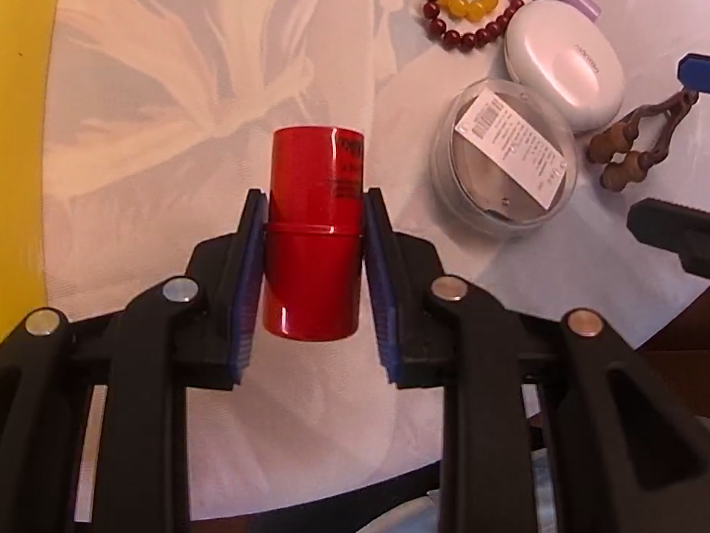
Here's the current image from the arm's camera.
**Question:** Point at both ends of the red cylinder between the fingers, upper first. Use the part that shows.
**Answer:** (x=321, y=126) and (x=306, y=340)

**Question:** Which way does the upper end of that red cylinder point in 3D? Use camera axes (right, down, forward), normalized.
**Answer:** x=0.06, y=-0.99, z=-0.15

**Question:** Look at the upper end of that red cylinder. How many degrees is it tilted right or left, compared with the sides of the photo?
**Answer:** right by 4°

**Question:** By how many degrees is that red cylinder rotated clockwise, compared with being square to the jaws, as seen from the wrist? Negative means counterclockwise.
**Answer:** 4

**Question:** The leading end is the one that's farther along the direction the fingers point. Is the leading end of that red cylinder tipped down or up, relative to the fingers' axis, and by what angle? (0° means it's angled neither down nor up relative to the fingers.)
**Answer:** up by 62°

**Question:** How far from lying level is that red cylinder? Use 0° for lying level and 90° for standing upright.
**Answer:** 12°

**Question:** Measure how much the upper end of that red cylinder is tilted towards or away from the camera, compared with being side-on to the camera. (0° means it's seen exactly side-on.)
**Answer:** towards by 5°

